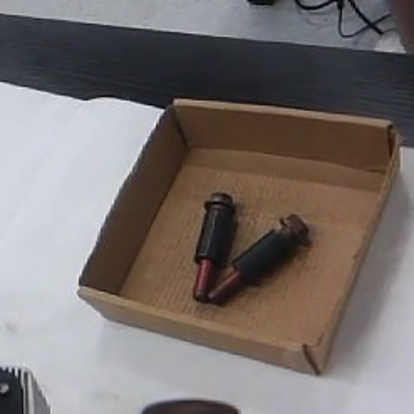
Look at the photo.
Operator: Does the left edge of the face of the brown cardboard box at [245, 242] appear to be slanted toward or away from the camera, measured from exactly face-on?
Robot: away from the camera
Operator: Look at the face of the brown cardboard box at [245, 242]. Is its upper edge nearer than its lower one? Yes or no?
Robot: no
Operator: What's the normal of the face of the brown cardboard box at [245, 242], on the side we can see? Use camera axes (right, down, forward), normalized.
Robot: x=-0.30, y=-0.56, z=-0.77
